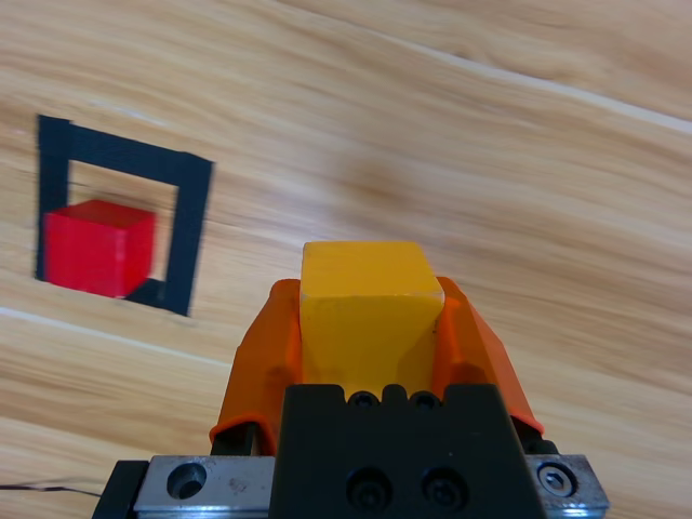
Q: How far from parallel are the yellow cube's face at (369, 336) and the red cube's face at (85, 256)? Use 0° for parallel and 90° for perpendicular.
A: 9°.
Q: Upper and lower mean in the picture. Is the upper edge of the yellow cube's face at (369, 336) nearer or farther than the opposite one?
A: Nearer.
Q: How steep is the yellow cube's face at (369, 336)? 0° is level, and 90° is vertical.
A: 9°.
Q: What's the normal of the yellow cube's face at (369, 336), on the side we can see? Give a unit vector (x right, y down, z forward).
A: x=0.06, y=0.42, z=-0.90
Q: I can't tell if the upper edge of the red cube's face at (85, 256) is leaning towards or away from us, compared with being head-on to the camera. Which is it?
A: Towards.
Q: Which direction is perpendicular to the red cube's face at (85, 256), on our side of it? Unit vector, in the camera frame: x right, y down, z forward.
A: x=-0.04, y=0.30, z=-0.95
